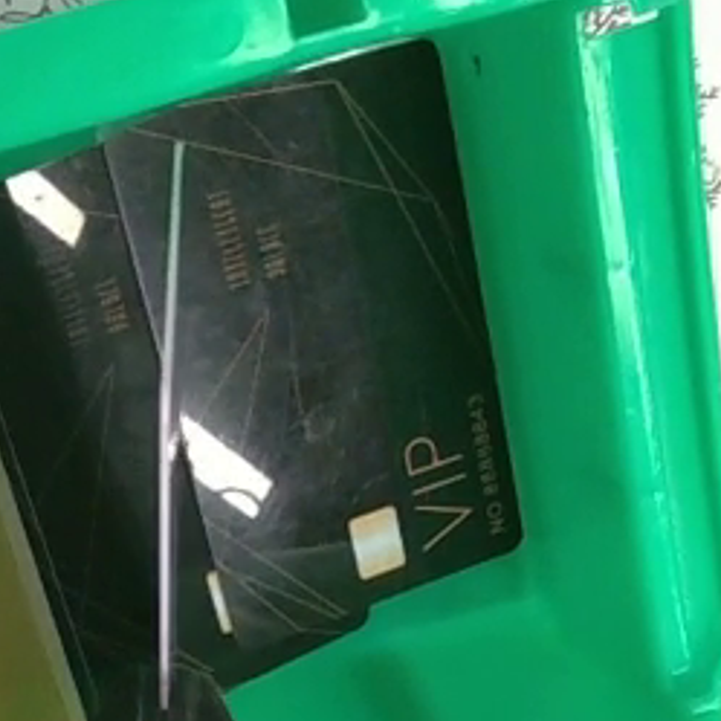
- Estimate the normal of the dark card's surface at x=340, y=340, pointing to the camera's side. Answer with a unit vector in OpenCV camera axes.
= (0.32, 0.20, -0.93)
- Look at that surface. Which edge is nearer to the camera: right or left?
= The left edge
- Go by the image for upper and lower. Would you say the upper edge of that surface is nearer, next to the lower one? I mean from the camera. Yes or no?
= Yes
